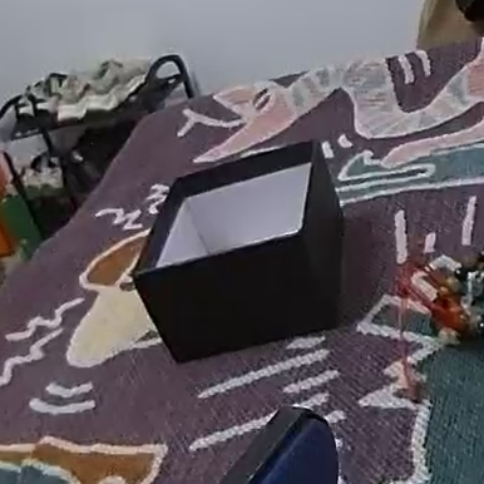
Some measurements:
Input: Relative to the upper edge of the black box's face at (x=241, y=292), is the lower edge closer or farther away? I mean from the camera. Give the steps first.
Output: Normal (right, down, forward): [-0.17, 0.49, -0.85]
Result: Farther away
